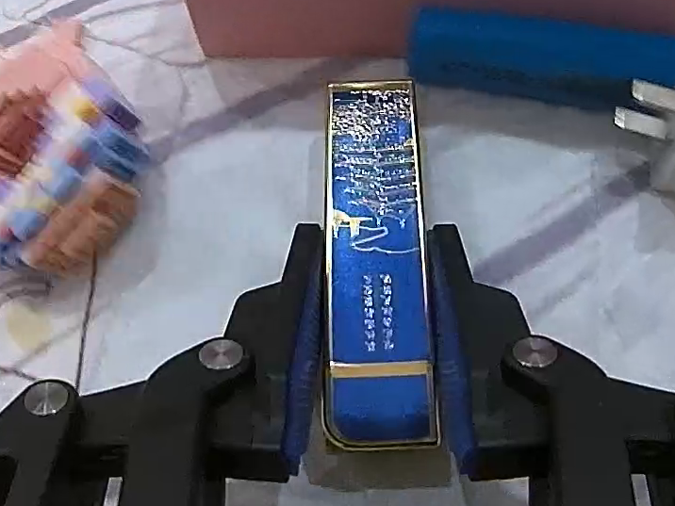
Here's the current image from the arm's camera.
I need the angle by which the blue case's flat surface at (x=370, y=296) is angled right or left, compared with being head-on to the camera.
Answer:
Left by 4 deg.
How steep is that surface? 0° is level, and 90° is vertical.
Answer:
6 deg.
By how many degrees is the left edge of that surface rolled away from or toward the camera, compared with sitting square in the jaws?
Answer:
Away from the camera by 5 deg.
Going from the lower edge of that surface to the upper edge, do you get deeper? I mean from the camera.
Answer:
Yes.
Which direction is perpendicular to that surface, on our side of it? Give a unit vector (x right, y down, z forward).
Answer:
x=-0.11, y=-0.30, z=-0.95
